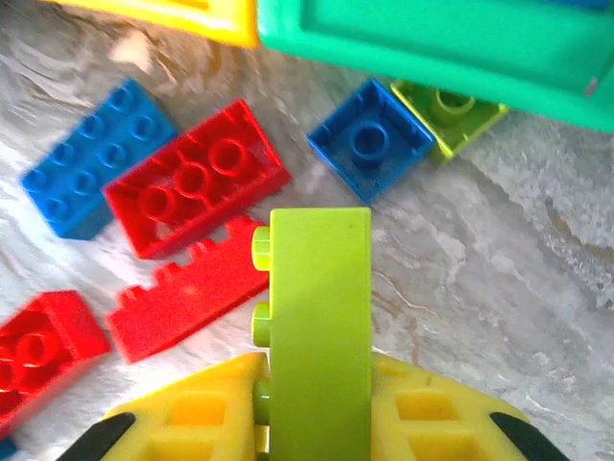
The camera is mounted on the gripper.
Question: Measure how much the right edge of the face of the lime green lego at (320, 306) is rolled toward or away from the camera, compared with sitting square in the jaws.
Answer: 1° toward.

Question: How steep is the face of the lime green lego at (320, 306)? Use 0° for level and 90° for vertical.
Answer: 9°.

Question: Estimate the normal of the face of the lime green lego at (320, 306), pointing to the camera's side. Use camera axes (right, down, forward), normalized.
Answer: [-0.03, -0.01, -1.00]

